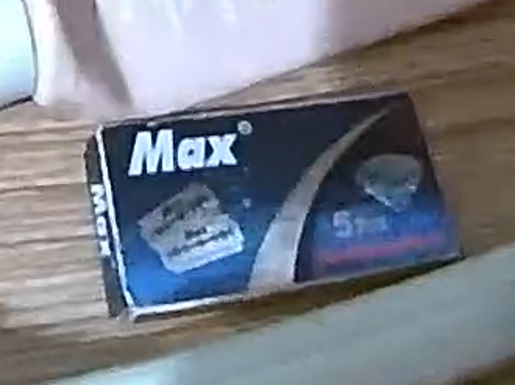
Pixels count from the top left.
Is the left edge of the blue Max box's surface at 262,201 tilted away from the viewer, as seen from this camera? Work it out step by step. Normal (right, down, forward): (0.21, -0.36, -0.91)
Result: no
